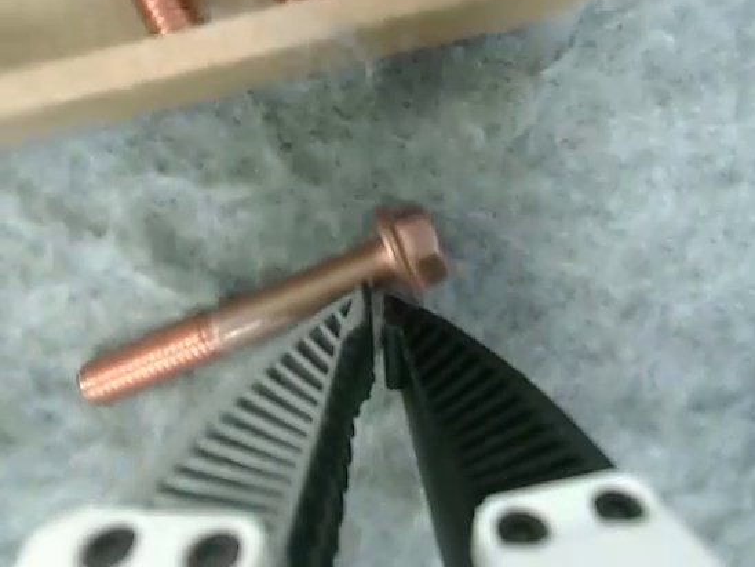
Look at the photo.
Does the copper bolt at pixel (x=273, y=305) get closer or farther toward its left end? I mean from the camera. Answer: Farther.
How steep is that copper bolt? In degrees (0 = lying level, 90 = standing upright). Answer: 1°.
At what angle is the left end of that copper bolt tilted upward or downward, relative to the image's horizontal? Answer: Downward by 25°.
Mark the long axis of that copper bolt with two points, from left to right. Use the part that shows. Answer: (x=80, y=395) and (x=436, y=230)
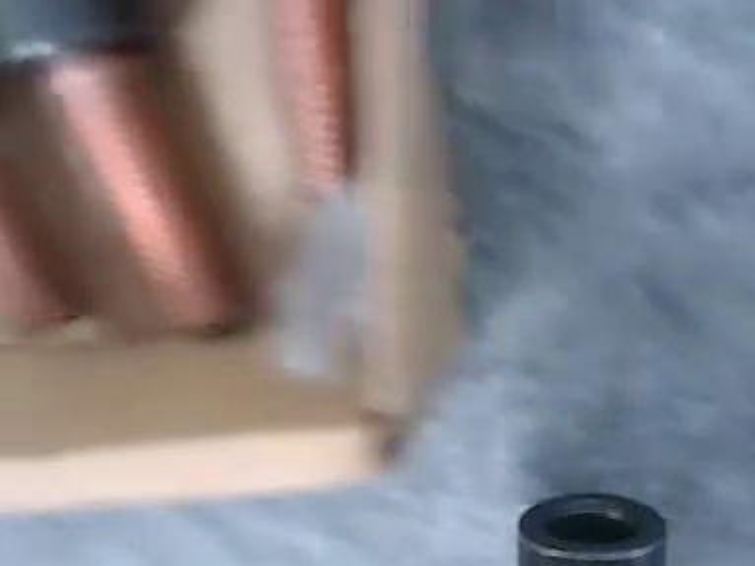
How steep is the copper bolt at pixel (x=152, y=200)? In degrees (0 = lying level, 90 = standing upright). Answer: 4°.
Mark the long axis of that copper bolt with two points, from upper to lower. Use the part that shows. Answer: (x=89, y=55) and (x=212, y=330)
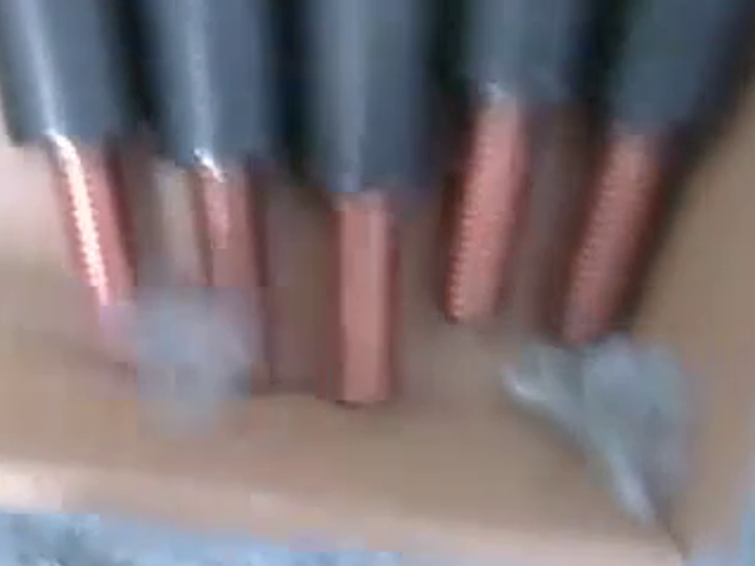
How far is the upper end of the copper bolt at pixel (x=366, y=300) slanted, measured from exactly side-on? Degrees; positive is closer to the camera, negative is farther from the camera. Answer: 16
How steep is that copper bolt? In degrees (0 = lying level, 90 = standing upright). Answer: 4°.
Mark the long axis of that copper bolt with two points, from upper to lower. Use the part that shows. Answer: (x=365, y=193) and (x=367, y=403)
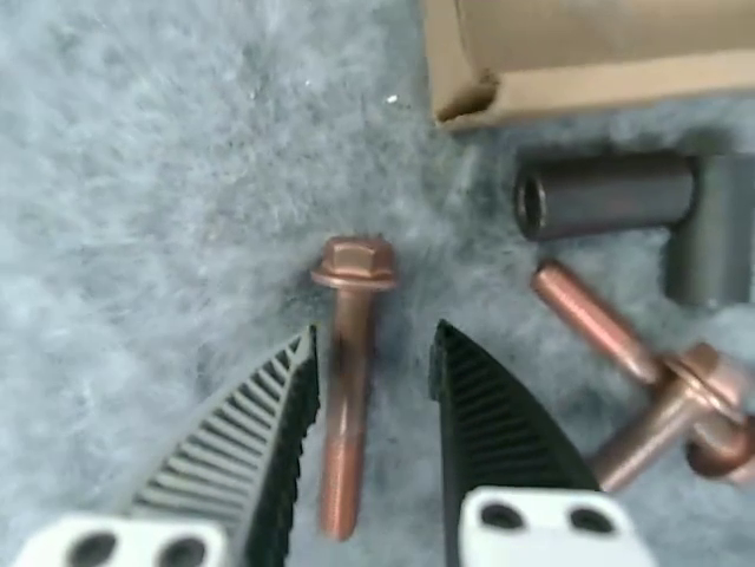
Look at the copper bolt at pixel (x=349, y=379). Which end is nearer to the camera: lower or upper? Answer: The upper end.
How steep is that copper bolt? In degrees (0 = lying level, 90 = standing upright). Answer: 4°.
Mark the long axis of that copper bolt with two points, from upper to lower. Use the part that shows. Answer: (x=360, y=235) and (x=337, y=540)
